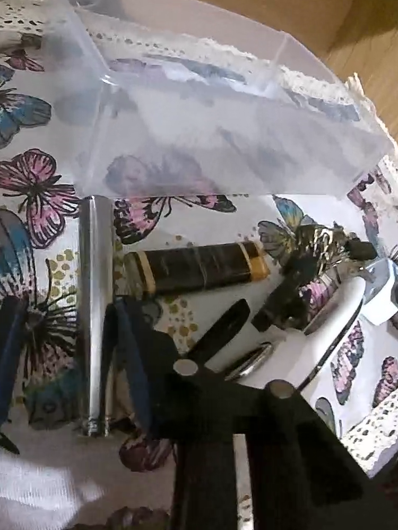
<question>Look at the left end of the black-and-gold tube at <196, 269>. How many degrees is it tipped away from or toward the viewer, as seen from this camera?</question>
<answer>toward the viewer by 37 degrees</answer>
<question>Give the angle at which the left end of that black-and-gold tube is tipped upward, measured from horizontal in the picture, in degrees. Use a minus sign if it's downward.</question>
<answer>-9</answer>
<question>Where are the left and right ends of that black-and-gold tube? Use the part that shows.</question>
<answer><124, 278> and <268, 256></answer>
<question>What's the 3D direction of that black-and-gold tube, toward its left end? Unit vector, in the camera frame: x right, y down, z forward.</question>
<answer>x=-0.81, y=0.11, z=-0.58</answer>
